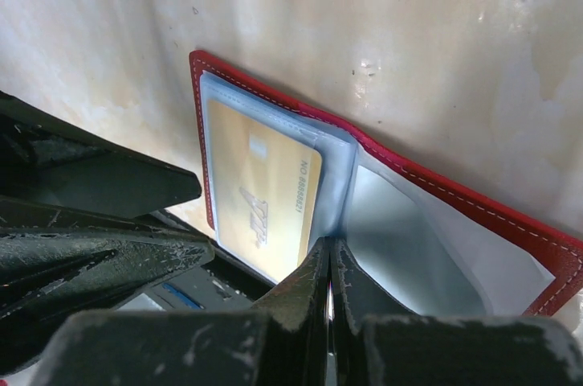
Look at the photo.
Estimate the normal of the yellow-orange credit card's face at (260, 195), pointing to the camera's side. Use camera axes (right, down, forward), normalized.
x=-0.63, y=0.45, z=-0.64
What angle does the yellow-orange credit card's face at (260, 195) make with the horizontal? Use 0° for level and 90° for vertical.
2 deg
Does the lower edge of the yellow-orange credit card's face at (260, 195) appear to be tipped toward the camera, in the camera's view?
No
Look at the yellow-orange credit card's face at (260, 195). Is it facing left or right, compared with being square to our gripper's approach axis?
Left
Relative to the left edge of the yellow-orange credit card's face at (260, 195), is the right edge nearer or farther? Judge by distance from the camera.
Nearer
